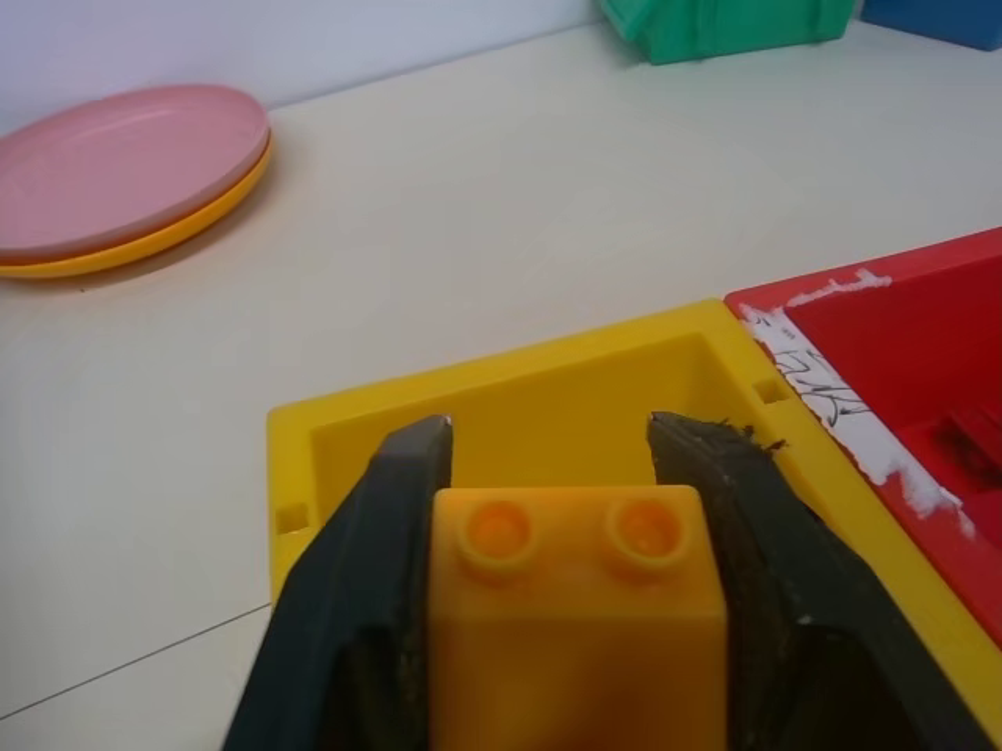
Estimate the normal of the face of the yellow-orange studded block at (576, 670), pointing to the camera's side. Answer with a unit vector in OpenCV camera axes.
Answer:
x=0.01, y=0.18, z=-0.98
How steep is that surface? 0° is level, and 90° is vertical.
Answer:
54°
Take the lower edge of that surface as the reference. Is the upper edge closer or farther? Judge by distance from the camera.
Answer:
Closer
